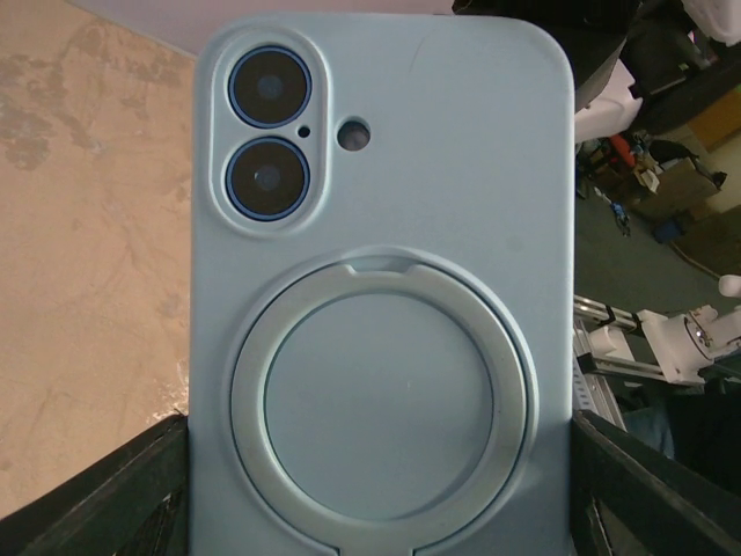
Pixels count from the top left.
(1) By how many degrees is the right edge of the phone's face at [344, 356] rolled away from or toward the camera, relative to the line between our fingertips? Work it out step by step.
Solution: Normal (right, down, forward): x=0.02, y=-0.05, z=-1.00
Line between the fingertips: x=1.00, y=-0.01, z=-0.02
Result: 3 degrees away from the camera.
